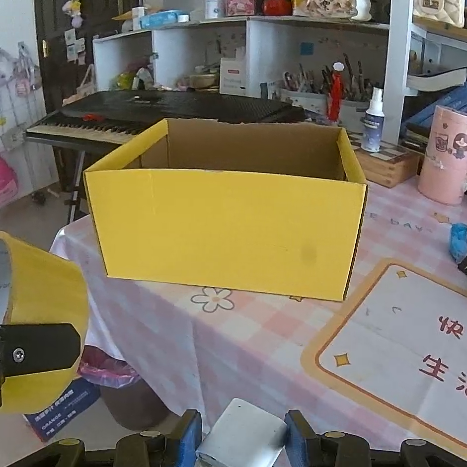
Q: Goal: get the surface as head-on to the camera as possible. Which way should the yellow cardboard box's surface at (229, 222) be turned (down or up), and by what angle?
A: Turn it up by 29°
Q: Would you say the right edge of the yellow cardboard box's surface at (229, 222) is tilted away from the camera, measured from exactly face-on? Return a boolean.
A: False
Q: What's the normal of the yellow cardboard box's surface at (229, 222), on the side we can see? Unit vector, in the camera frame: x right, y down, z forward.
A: [-0.18, 0.50, -0.85]
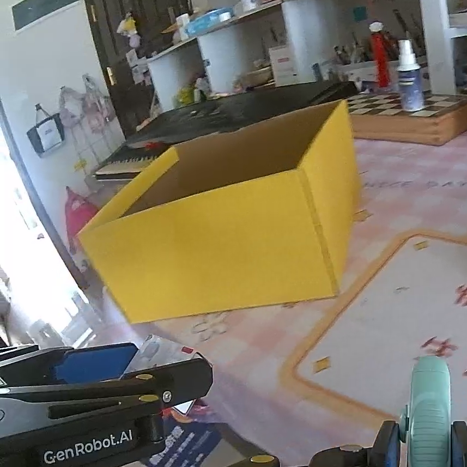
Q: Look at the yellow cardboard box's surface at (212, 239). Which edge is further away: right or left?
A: The left edge
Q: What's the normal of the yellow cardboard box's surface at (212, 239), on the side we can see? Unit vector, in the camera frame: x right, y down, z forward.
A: [-0.31, 0.55, -0.78]
